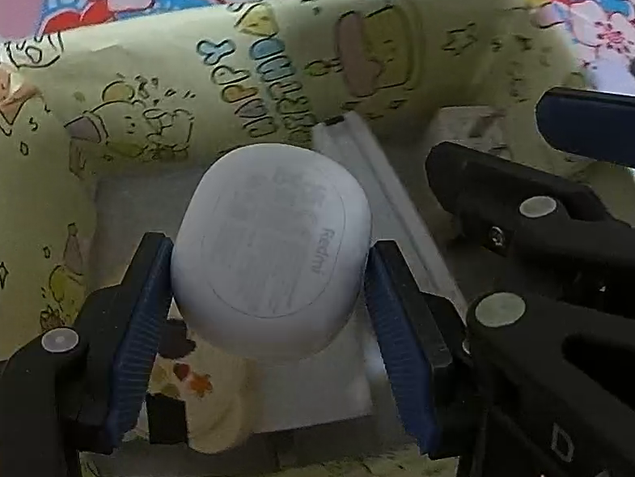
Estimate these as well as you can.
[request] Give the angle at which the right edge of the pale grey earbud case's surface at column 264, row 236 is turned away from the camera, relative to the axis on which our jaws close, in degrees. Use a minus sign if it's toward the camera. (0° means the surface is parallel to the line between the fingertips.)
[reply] 0
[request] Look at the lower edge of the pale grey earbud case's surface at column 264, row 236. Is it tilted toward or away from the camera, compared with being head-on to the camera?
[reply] toward
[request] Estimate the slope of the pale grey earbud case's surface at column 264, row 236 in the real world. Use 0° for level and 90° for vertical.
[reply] 2 degrees
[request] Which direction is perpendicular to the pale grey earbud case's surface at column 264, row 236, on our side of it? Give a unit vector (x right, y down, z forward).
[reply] (0.10, -0.29, -0.95)
